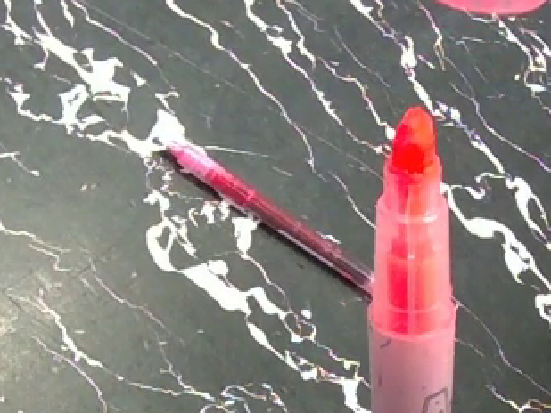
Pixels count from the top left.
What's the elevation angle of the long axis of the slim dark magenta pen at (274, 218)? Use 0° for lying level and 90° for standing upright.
1°.

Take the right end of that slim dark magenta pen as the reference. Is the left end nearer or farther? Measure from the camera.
Nearer.

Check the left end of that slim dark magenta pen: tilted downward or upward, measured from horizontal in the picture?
Upward.

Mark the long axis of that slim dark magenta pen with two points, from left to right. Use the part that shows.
(166, 144) and (374, 287)

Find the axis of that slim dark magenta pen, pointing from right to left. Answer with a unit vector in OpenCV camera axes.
(-0.82, -0.56, -0.15)

